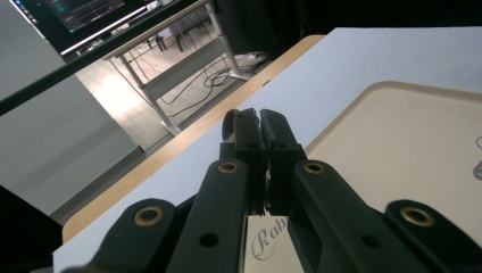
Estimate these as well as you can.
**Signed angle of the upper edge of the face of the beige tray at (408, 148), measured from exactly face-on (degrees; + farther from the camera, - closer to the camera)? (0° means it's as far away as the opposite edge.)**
44

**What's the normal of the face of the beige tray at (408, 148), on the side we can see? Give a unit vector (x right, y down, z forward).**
x=-0.35, y=-0.72, z=-0.59

